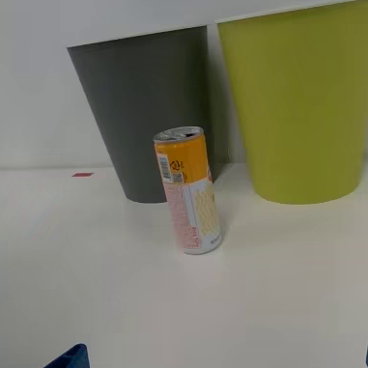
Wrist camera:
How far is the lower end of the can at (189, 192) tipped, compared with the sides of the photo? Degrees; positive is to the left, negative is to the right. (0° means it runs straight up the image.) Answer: -14
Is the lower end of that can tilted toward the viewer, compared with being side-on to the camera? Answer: no
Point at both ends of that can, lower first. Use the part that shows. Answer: (204, 253) and (173, 128)
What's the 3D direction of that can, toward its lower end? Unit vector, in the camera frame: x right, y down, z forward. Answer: x=0.23, y=0.91, z=0.34
